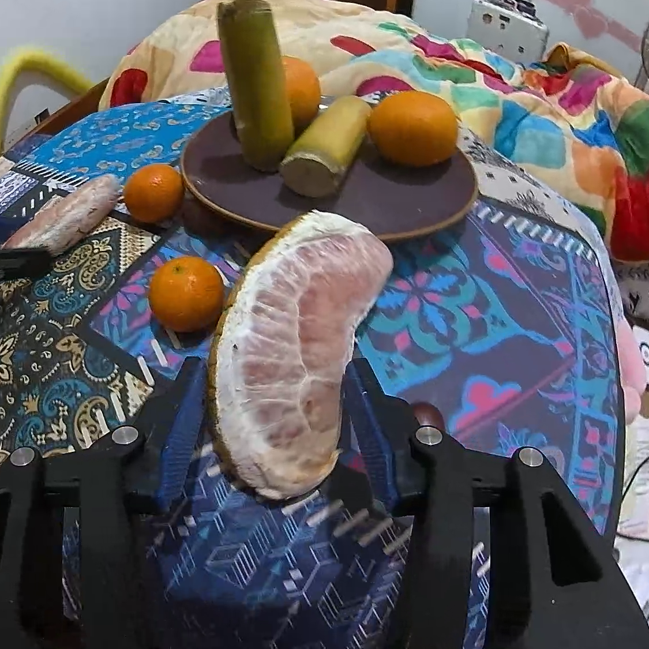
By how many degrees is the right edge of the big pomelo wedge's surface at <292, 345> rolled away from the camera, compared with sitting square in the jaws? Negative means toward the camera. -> 16
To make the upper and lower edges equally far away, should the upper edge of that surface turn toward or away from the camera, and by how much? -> Turn it 12 deg toward the camera.
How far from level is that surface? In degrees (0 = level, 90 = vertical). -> 24 deg.
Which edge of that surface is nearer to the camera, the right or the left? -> The left edge.
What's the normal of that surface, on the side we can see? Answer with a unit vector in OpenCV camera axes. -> x=0.41, y=-0.26, z=-0.88
